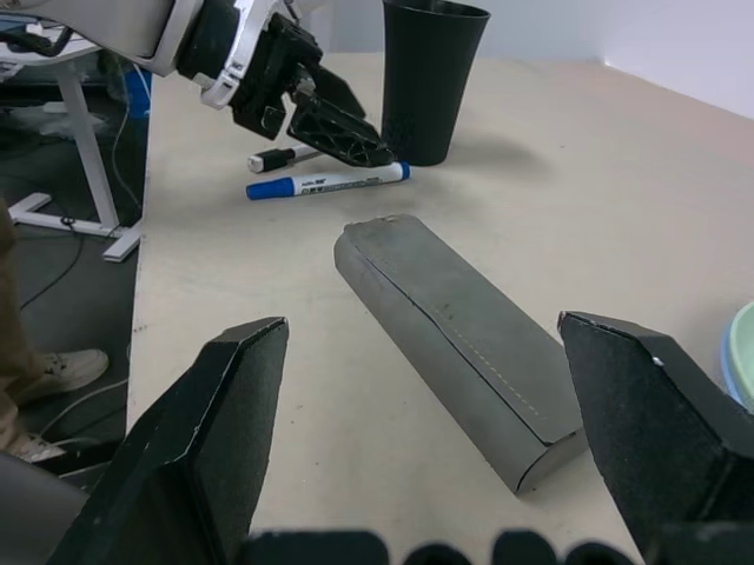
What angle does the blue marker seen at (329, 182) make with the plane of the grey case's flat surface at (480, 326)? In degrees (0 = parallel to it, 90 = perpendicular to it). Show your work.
Ends: right (409, 171); left (246, 192)
Axis, left to right (right, down, forward): (0.84, -0.22, 0.49)
Other normal: (0.13, -0.81, -0.57)
Result: 0 degrees

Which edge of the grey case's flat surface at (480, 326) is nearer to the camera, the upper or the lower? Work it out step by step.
Normal (right, down, forward): (0.13, -0.81, -0.57)
Result: lower

